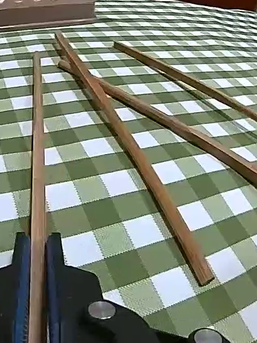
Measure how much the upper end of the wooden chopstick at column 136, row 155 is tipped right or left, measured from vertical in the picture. left by 31 deg
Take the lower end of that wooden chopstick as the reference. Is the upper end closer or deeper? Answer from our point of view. deeper
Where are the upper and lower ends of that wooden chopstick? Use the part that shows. column 55, row 33 and column 208, row 283
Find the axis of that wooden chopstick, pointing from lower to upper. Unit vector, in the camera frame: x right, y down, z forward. x=-0.39, y=-0.69, z=0.61
